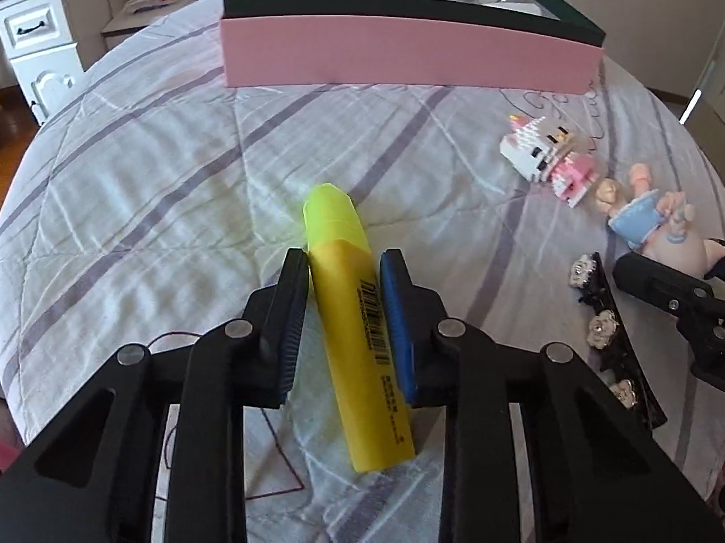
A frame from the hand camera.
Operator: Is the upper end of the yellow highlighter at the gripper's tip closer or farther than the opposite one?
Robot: farther
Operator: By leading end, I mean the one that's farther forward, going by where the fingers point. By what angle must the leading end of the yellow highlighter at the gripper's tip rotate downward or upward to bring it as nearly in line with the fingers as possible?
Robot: turn it 36 degrees downward
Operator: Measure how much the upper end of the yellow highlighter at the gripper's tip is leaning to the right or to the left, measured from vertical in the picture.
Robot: 12 degrees to the left
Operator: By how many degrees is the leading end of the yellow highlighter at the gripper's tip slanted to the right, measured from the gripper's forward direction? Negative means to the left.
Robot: -12
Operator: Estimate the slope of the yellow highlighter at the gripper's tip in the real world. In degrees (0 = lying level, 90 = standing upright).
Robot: 6 degrees
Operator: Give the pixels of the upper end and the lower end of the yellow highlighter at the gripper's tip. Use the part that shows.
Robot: column 325, row 183 and column 384, row 468
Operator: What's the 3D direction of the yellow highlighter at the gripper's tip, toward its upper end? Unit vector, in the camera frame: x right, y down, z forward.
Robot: (-0.21, -0.91, 0.35)
